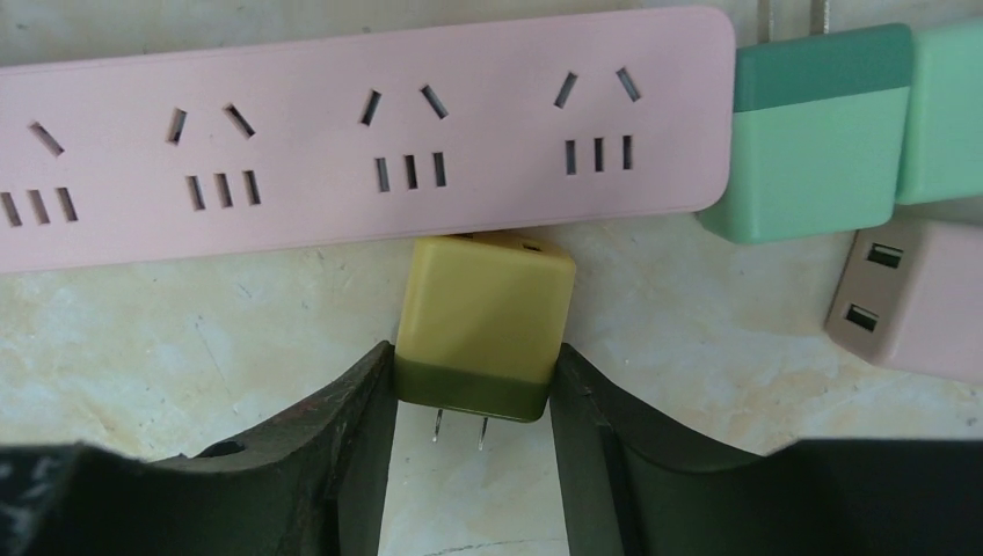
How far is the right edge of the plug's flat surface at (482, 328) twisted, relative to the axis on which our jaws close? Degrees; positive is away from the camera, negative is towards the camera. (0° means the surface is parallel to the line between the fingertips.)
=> 0
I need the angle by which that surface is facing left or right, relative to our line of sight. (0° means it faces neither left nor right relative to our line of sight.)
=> Left by 1 degree.
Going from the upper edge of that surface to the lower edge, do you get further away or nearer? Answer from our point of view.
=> Further away.
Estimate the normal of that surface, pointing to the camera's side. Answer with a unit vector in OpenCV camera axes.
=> x=0.00, y=0.22, z=-0.97
